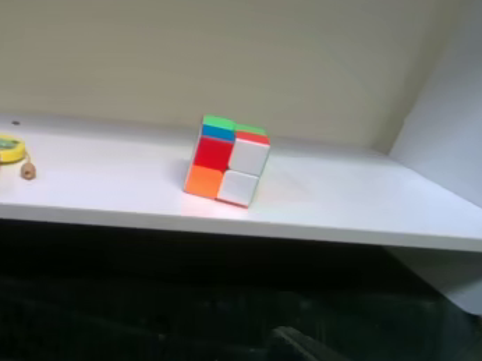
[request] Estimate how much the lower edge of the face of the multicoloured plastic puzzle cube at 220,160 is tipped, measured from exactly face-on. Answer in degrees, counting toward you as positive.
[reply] -27
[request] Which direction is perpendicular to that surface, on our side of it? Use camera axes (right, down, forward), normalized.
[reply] x=0.05, y=0.49, z=-0.87
